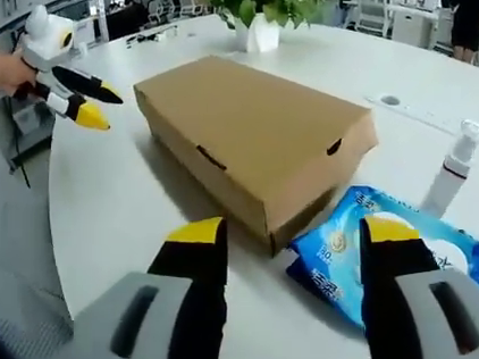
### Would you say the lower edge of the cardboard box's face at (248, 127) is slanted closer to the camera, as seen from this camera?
yes

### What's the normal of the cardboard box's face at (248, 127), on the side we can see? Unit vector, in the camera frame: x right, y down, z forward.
[-0.15, -0.66, -0.73]

